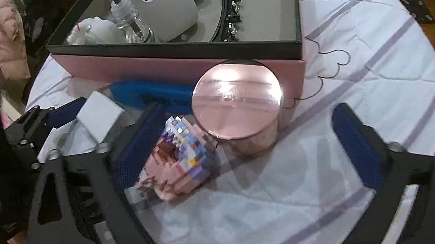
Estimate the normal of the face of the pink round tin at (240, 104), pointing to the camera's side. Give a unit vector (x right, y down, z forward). [-0.23, -0.30, -0.93]
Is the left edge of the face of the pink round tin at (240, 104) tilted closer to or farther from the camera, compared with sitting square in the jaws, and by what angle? 6 degrees farther
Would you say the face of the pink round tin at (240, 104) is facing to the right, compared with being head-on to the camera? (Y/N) N
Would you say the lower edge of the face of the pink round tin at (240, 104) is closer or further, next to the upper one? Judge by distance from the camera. closer
